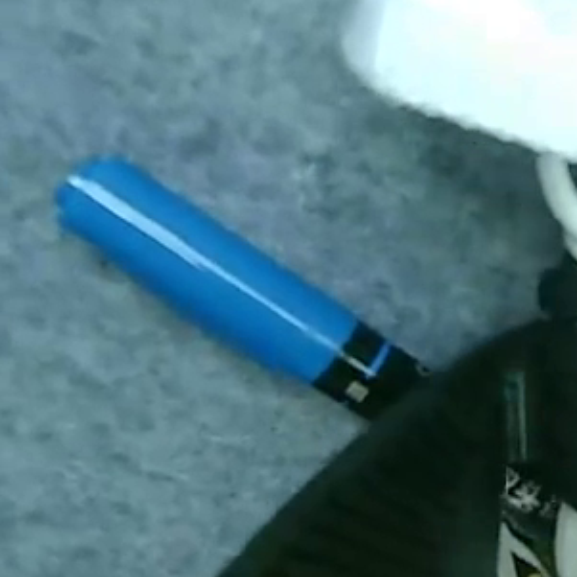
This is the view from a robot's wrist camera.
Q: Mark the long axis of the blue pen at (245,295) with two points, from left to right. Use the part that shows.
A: (69,176) and (402,401)
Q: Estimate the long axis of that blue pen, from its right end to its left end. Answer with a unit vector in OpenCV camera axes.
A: [-0.80, -0.60, -0.05]
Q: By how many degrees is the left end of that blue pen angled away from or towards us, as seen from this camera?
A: Towards by 1°.
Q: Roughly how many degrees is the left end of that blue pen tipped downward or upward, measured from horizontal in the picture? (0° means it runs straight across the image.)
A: Up by 34°.
